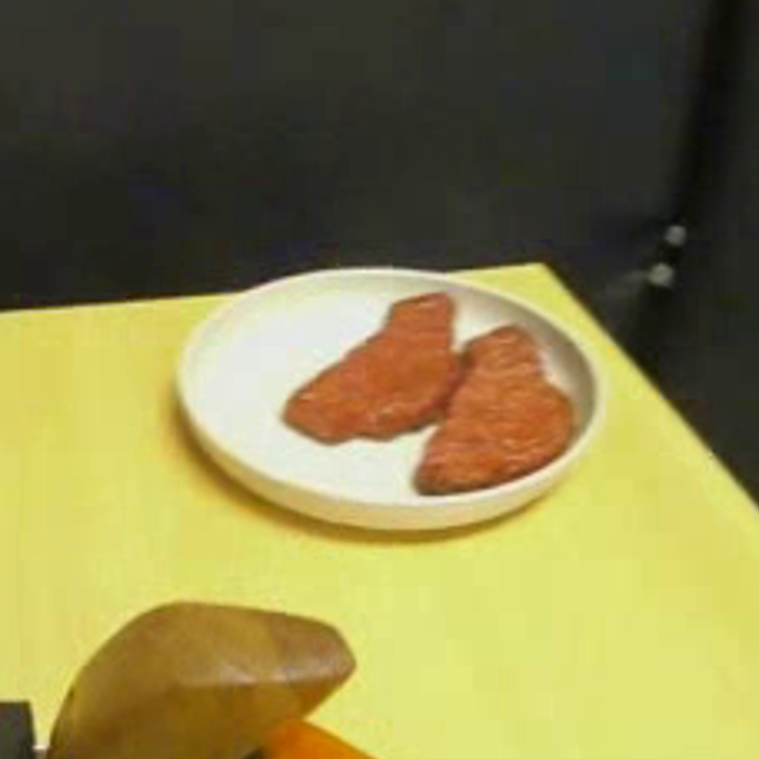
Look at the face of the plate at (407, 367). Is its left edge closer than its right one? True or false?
false
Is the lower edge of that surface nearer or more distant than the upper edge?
nearer
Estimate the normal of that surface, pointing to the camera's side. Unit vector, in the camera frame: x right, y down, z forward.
(-0.13, -0.81, -0.57)
